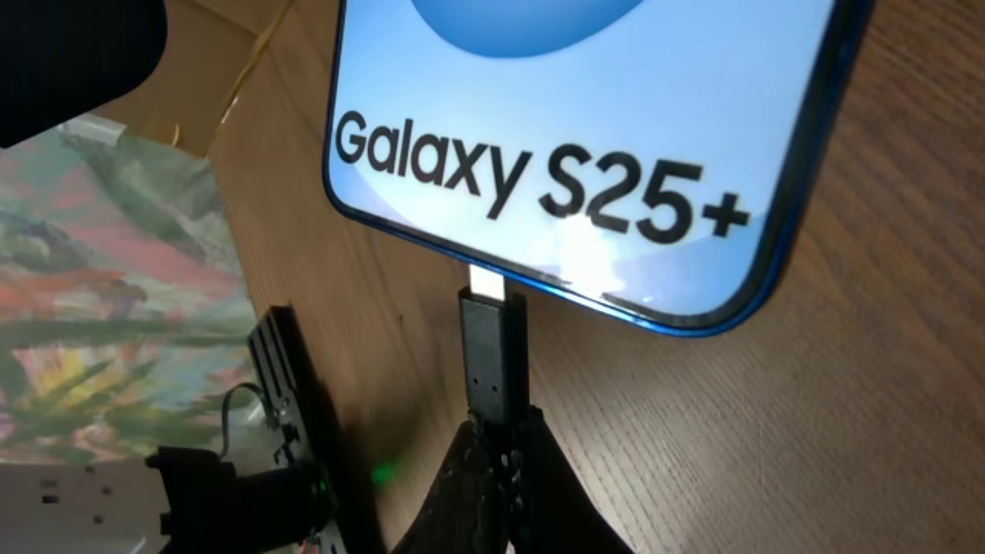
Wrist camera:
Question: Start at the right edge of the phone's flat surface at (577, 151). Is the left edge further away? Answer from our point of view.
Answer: yes

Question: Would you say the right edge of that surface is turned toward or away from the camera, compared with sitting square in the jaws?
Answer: toward

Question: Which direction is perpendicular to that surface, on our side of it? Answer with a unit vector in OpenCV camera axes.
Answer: x=-0.50, y=0.08, z=-0.86

